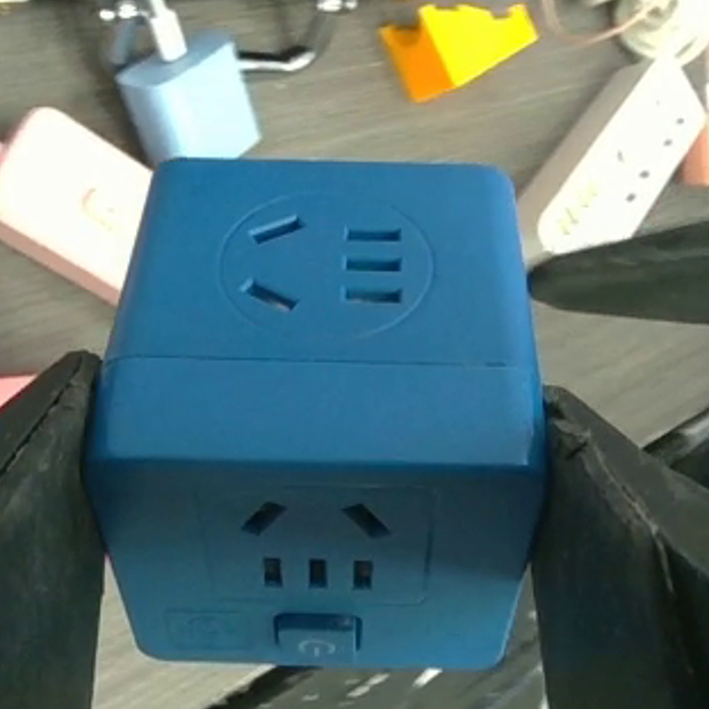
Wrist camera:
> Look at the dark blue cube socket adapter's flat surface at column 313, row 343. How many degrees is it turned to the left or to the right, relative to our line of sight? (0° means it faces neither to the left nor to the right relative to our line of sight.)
Left by 2°.
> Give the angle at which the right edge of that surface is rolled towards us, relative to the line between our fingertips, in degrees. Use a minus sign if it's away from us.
0
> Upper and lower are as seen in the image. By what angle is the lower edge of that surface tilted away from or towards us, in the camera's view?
Towards by 40°.
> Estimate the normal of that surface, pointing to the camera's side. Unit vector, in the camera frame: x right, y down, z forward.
[0.01, -0.63, -0.77]
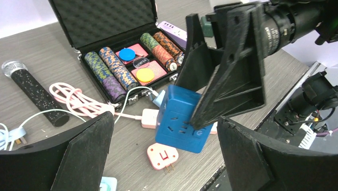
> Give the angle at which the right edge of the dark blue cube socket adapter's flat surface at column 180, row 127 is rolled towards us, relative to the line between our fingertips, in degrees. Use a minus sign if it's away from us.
2
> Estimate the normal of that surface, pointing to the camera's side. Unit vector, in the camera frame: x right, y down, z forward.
[-0.03, 0.34, -0.94]
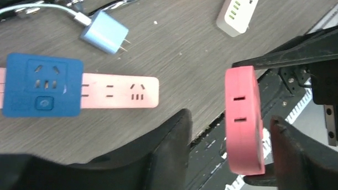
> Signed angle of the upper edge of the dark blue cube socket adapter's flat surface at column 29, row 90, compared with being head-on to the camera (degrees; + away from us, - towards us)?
3
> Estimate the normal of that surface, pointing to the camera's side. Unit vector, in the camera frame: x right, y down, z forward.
[0.34, -0.03, -0.94]
